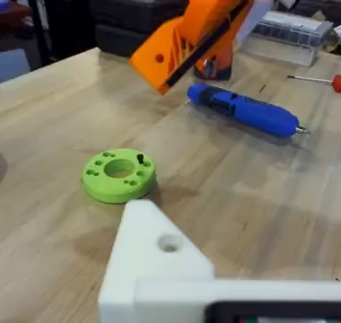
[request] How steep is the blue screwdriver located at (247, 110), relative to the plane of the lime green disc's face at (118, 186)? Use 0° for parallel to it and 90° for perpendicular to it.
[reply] 1 degree
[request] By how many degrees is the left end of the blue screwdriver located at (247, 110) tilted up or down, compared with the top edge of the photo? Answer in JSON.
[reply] {"direction": "up", "degrees": 21}
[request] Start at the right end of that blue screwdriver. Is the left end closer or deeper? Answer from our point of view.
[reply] Deeper
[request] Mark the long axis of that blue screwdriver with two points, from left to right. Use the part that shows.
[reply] (188, 88) and (307, 133)
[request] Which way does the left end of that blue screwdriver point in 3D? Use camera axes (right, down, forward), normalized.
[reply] (-0.75, -0.40, 0.53)
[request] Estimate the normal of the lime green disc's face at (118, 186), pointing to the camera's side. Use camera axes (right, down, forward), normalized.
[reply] (0.00, -0.78, -0.63)
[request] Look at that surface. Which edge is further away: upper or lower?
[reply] The upper edge
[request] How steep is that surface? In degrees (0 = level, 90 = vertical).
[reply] 1 degree
